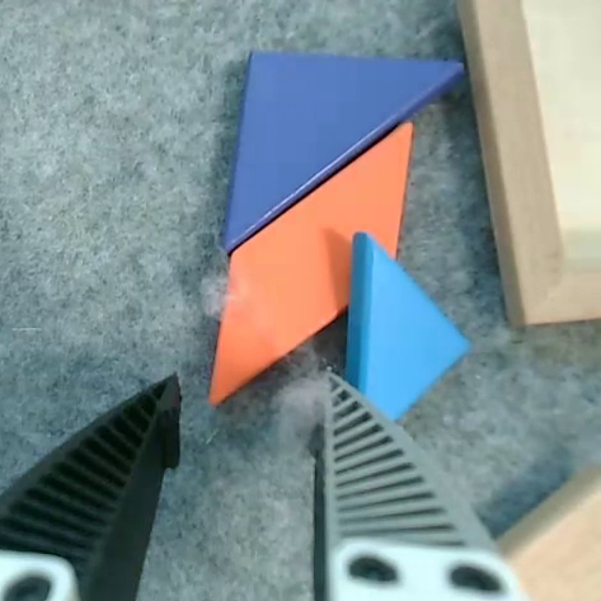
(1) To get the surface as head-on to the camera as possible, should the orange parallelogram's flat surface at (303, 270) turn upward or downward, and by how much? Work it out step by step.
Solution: Normal (right, down, forward): x=0.03, y=-0.07, z=-1.00
Result: Turn it downward by 7 degrees
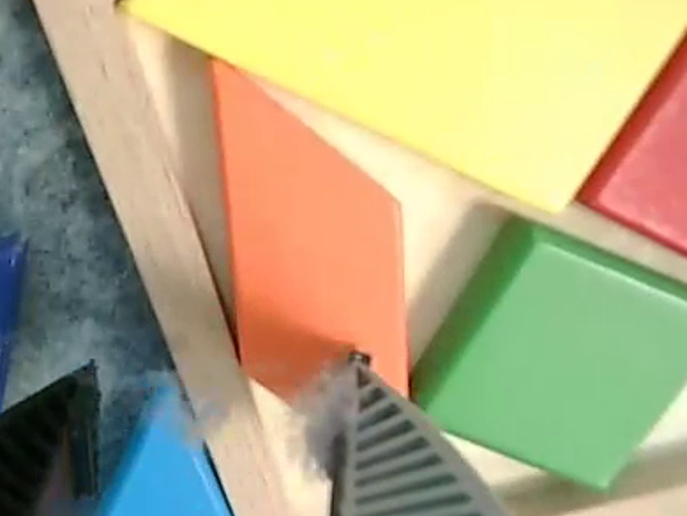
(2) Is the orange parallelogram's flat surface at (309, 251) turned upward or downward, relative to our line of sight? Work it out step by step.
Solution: Normal (right, down, forward): x=0.19, y=0.32, z=-0.93
Result: Downward
